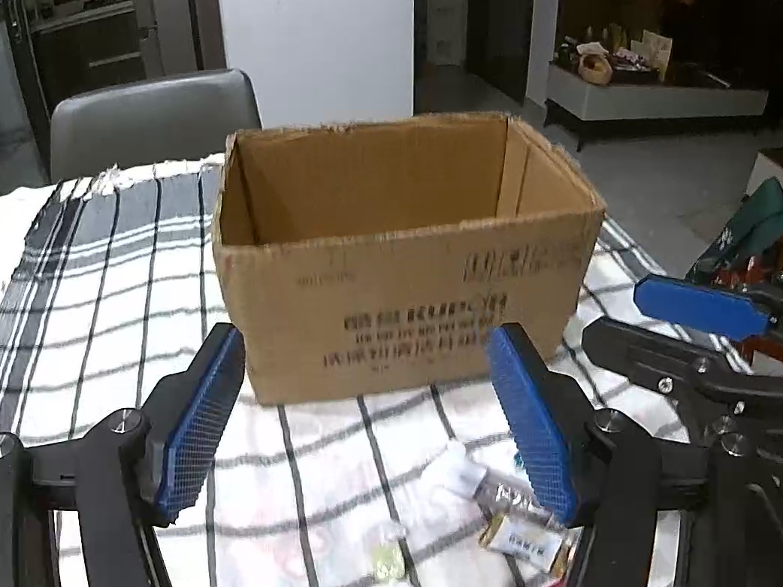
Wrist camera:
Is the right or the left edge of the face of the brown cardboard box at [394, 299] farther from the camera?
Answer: right
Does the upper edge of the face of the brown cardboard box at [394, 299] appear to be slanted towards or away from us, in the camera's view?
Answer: towards
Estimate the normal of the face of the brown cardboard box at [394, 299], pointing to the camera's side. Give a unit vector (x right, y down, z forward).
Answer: x=0.19, y=0.70, z=-0.69
